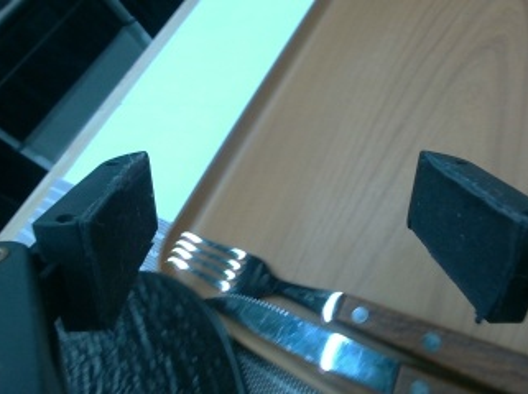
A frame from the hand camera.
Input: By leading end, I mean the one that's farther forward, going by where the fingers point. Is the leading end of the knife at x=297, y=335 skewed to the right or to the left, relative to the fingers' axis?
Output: Left
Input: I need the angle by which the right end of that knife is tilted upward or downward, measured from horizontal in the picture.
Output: 25° down
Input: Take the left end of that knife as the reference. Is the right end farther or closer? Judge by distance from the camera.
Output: Closer
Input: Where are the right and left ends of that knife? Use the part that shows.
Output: x=395, y=381 and x=209, y=294
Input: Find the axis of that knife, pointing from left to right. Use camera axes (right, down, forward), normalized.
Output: x=0.76, y=0.14, z=-0.63
